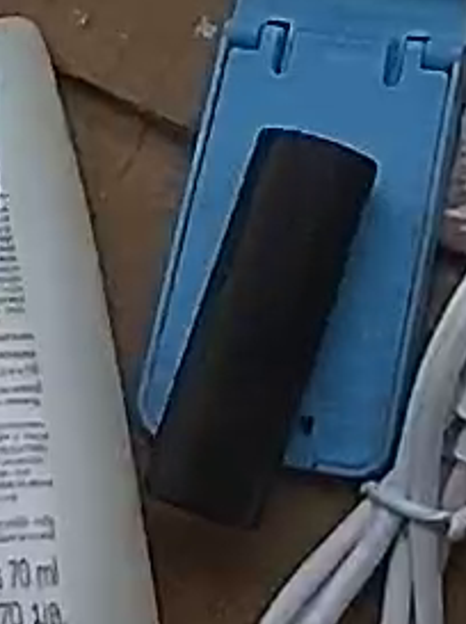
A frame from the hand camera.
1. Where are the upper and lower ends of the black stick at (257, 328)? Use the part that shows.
(324, 139) and (189, 514)
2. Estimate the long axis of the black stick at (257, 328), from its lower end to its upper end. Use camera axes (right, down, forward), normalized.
(0.33, -0.90, 0.29)
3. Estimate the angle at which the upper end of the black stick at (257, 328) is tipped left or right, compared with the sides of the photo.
20° right
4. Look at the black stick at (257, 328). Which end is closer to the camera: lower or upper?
the lower end
